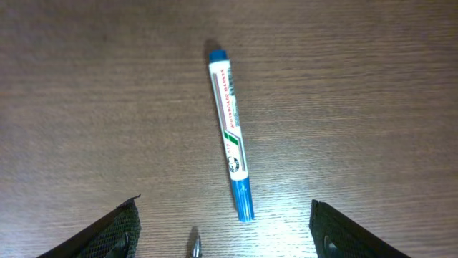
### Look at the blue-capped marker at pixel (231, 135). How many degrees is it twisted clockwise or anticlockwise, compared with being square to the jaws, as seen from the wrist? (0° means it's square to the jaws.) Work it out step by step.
Ends: upper (217, 50); lower (246, 222)
Axis, lower to upper (right, down, forward): (-0.17, -0.97, -0.18)
Fingers: (0.00, -0.42, 0.91)
Result: 10 deg anticlockwise

